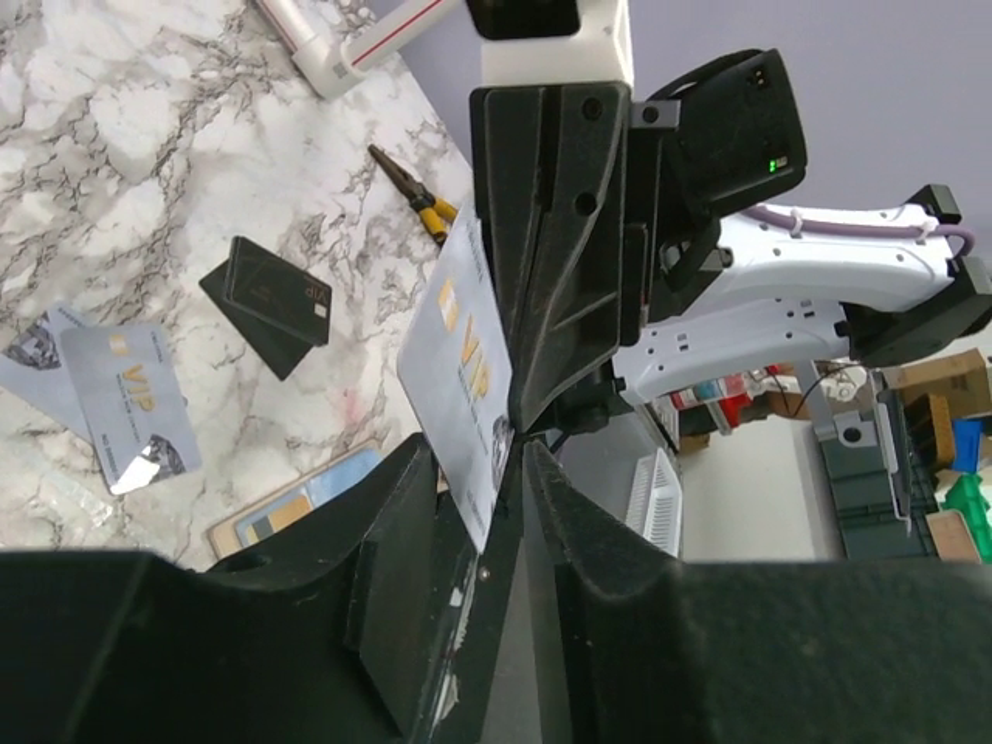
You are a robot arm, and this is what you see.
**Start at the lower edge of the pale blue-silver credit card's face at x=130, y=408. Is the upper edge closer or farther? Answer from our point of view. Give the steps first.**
Normal (right, down, forward): (0.83, -0.28, -0.49)
Result: farther

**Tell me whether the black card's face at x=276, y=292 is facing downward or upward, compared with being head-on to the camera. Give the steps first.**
Normal (right, down, forward): (0.83, -0.27, -0.49)
Result: upward

